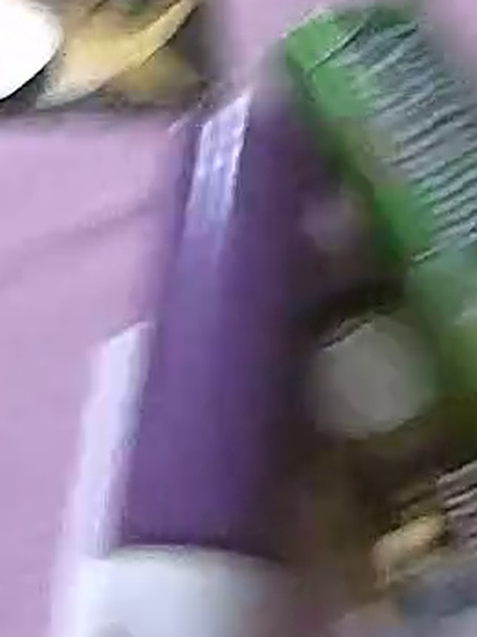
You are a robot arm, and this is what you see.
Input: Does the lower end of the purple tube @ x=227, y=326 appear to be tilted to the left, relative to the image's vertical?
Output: yep
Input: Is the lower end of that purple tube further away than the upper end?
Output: nope
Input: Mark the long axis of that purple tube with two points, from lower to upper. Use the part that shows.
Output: x=185, y=560 and x=269, y=89
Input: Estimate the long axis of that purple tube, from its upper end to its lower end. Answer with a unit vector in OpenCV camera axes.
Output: (-0.15, 0.86, -0.48)
